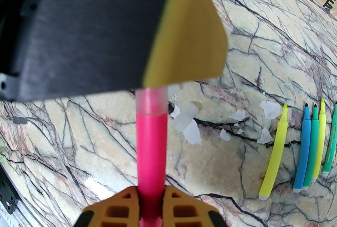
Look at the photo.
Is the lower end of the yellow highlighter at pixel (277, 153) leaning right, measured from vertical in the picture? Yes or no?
no
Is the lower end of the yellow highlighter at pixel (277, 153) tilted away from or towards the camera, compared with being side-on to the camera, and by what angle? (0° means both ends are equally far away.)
towards the camera by 7°
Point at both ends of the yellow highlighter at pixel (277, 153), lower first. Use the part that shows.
(262, 200) and (285, 104)
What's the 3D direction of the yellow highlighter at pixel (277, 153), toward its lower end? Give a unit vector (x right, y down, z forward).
x=-0.32, y=0.93, z=-0.18
